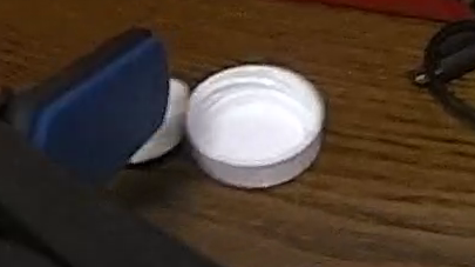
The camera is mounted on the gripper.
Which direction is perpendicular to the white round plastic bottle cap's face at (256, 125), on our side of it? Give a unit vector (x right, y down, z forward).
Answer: x=-0.02, y=-0.36, z=-0.93
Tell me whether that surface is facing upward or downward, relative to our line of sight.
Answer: Upward.
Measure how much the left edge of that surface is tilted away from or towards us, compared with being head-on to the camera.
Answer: 0 degrees.
